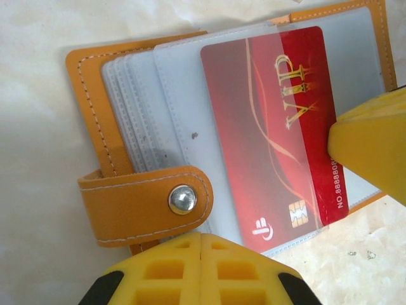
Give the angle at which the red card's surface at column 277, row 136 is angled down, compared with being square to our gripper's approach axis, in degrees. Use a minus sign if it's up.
-24
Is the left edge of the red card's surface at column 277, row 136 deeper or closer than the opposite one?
Closer
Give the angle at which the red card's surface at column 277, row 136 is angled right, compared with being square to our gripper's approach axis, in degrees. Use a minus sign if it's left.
19
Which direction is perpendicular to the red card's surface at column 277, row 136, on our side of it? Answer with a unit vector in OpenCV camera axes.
x=0.31, y=0.03, z=-0.95
